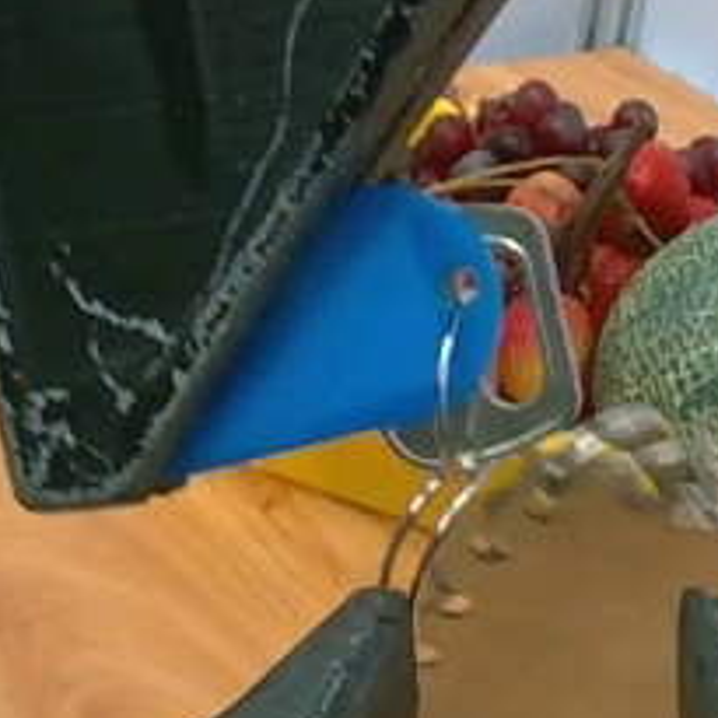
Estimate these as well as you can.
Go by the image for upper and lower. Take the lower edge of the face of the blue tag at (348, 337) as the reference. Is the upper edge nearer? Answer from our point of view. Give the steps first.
Normal (right, down, forward): [-0.18, 0.18, -0.97]
Result: yes

